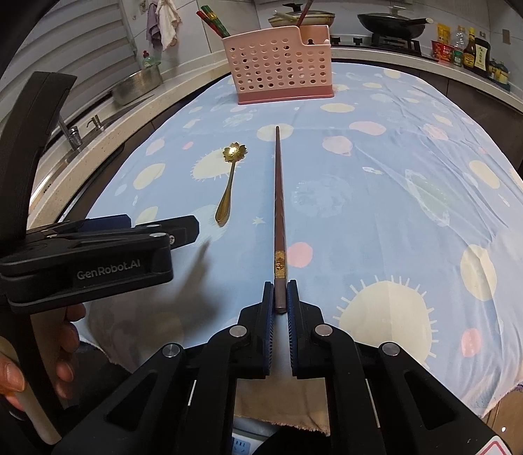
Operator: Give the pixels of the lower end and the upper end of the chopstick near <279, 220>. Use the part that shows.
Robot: <281, 314> and <277, 126>
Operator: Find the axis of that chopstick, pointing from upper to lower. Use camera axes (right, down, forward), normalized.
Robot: [-0.03, 0.78, -0.63]
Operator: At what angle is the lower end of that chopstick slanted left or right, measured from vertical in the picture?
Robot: 1° right.
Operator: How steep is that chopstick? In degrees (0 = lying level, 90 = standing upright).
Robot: 1°.
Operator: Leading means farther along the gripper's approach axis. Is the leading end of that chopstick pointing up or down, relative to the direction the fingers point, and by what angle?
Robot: 38° up.
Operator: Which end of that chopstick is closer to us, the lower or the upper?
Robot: Lower.
